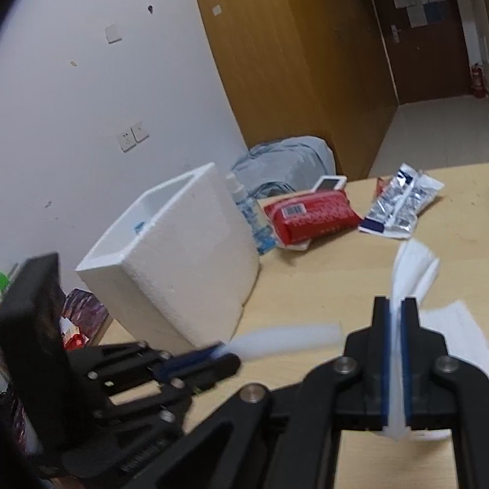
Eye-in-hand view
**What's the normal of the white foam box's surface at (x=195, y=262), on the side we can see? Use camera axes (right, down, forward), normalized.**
[0.76, -0.11, -0.64]

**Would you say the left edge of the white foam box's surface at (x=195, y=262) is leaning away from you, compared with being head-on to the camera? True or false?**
False

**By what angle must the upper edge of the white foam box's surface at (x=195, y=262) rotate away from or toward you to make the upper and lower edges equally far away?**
Turn it 6 deg toward me

